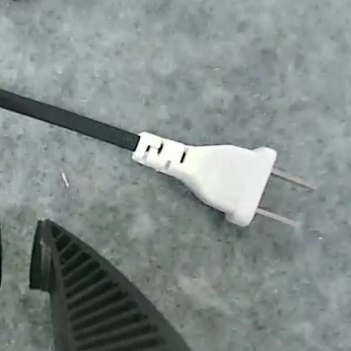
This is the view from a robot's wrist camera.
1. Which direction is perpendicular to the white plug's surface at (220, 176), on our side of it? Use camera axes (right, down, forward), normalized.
[0.06, -0.11, -0.99]
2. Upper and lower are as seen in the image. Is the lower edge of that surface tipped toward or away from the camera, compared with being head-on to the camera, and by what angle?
6° toward.
